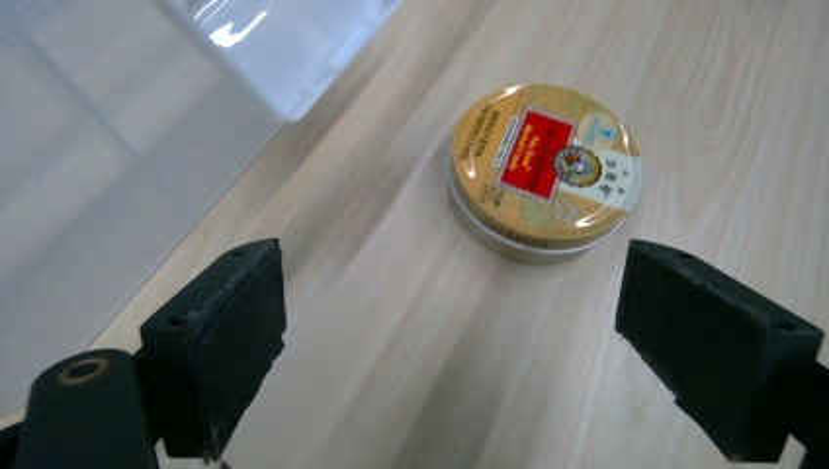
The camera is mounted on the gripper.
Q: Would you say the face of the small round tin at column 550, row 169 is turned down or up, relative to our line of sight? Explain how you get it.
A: Normal (right, down, forward): (0.02, -0.43, -0.90)
Result: Up.
